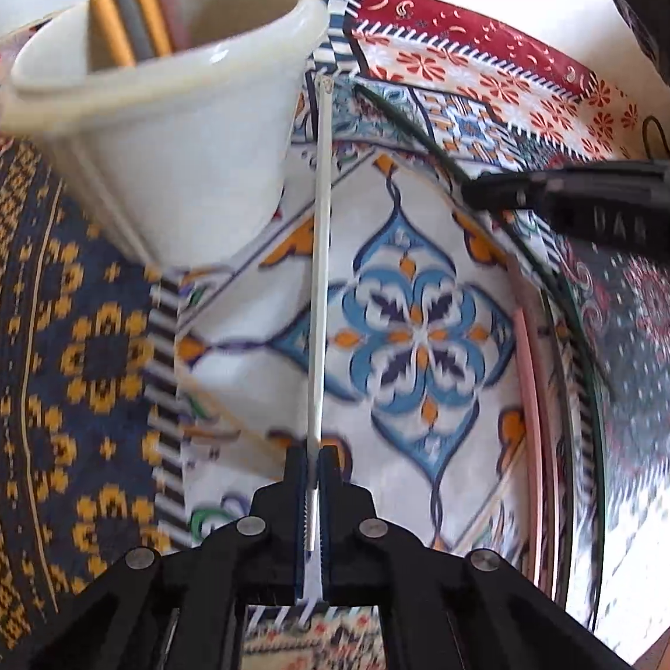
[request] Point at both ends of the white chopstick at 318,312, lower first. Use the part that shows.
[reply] 309,553 and 327,75
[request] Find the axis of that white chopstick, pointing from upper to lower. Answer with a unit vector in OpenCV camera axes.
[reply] [-0.02, 0.95, -0.32]
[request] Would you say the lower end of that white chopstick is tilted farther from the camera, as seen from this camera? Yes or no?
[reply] no
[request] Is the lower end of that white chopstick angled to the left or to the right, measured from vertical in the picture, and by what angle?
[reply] left by 2 degrees
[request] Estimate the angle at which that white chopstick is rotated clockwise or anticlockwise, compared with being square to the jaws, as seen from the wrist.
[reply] clockwise by 2 degrees
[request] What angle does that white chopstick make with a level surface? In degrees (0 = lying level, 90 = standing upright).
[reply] 3 degrees
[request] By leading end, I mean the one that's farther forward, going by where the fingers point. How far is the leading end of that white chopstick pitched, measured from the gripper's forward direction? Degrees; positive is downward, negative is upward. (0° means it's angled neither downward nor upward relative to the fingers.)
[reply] -61
